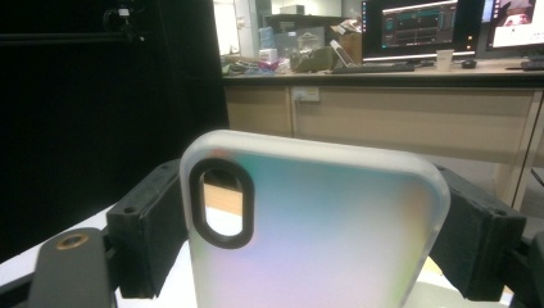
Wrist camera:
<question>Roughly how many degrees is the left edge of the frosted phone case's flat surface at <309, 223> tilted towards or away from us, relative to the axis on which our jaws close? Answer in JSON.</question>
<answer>{"direction": "away", "degrees": 8}</answer>
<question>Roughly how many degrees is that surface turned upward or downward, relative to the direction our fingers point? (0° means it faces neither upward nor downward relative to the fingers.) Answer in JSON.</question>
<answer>{"direction": "down", "degrees": 5}</answer>
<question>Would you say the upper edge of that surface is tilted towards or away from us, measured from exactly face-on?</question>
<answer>towards</answer>
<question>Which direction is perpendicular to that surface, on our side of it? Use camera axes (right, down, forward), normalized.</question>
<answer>[-0.13, 0.39, -0.91]</answer>
